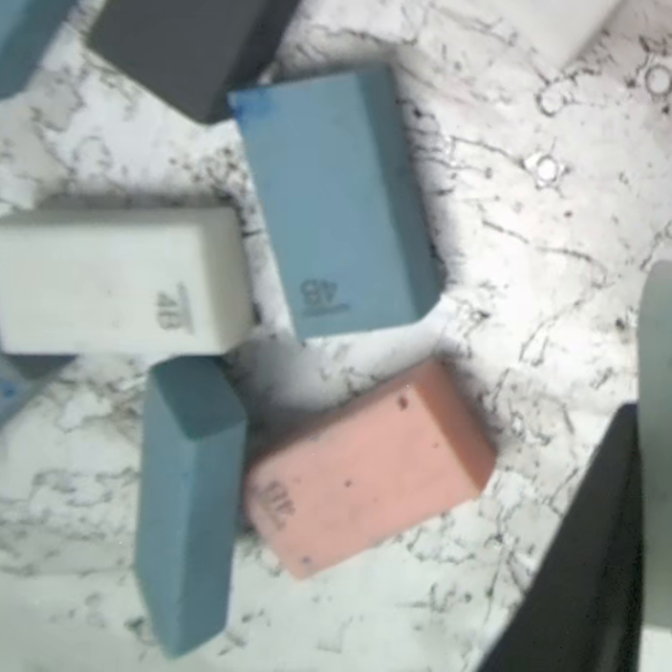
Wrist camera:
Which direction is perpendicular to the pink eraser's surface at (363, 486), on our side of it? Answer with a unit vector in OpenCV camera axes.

x=-0.51, y=0.46, z=-0.73

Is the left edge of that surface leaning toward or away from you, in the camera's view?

Away.

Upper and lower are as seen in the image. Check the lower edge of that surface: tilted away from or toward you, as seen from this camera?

Away.

